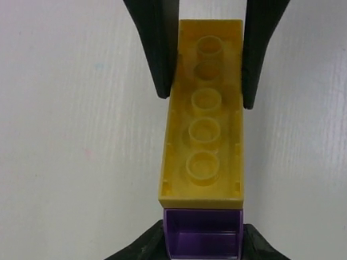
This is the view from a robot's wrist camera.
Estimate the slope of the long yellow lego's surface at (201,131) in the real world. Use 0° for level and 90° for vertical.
19 deg.
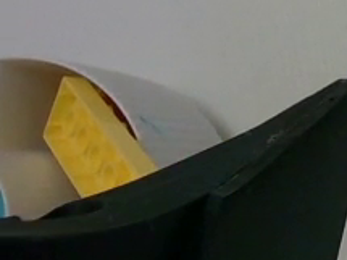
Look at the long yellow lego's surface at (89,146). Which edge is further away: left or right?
Left.
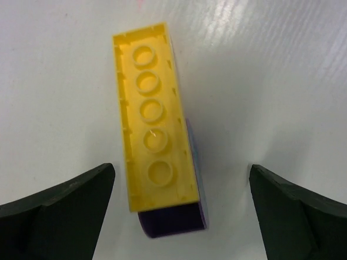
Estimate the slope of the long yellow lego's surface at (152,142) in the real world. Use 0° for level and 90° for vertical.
30 deg.
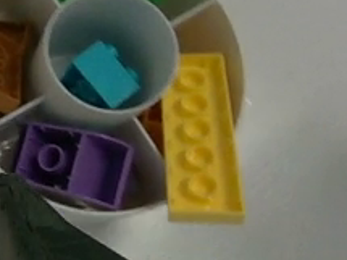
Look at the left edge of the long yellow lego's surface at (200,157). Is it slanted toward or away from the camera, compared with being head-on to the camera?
Toward.
